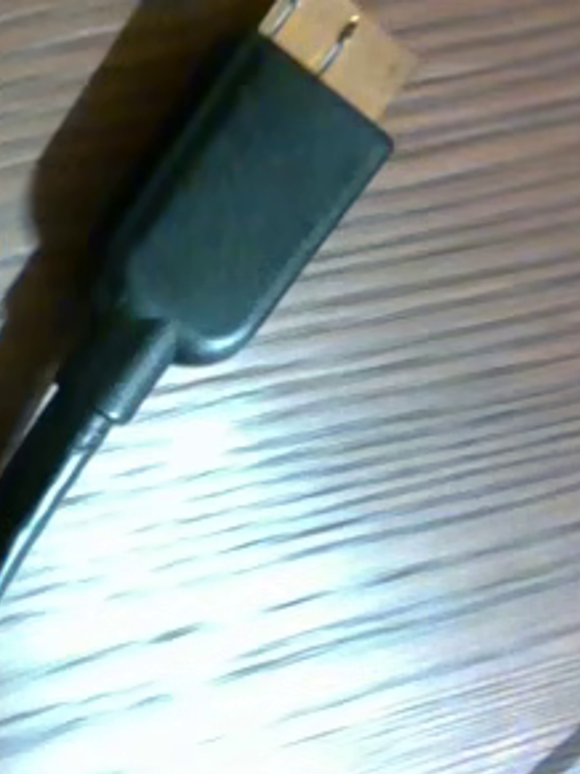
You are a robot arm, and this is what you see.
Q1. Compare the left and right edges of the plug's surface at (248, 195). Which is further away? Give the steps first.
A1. Normal (right, down, forward): (0.47, 0.21, -0.86)
Result: The right edge.

